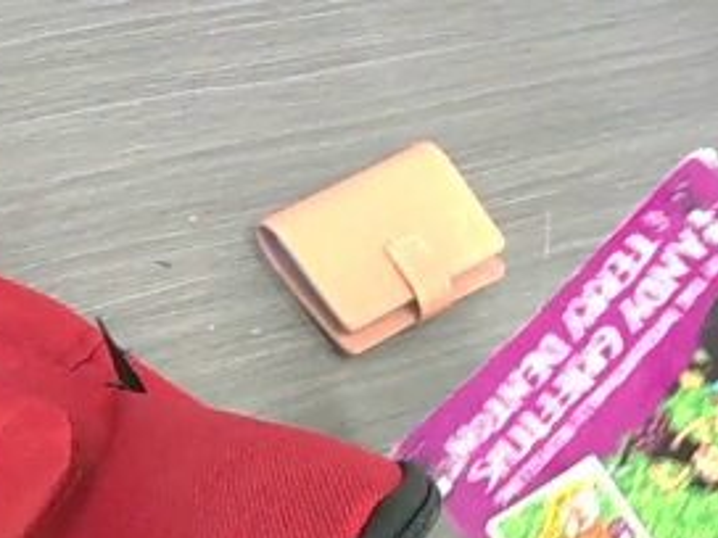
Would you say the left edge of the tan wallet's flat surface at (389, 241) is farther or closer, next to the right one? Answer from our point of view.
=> closer
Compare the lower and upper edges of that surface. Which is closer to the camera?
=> lower
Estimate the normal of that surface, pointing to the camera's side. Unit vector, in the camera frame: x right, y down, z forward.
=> x=0.26, y=-0.55, z=-0.79
